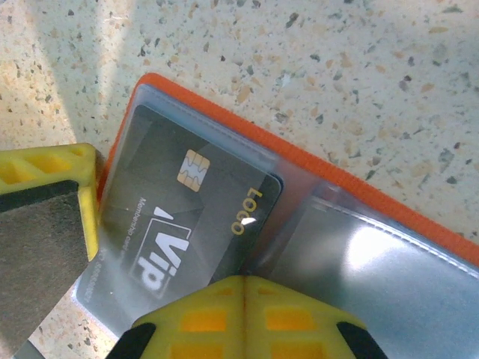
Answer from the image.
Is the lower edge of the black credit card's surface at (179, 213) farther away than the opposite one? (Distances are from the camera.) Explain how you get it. Normal (right, down, forward): x=-0.34, y=0.12, z=-0.93
Result: Yes.
